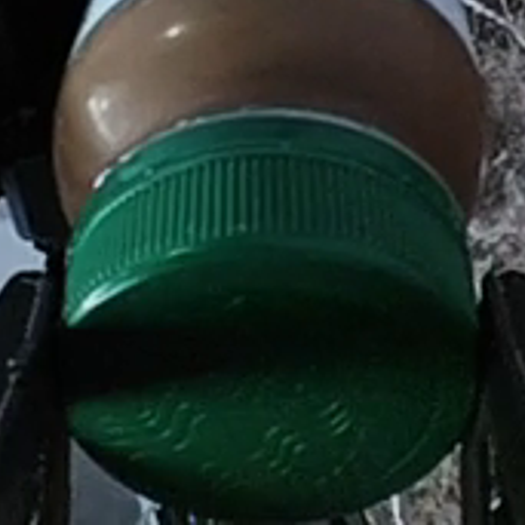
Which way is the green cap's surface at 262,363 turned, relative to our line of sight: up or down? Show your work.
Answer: Normal (right, down, forward): (-0.06, 0.54, -0.84)
Result: down
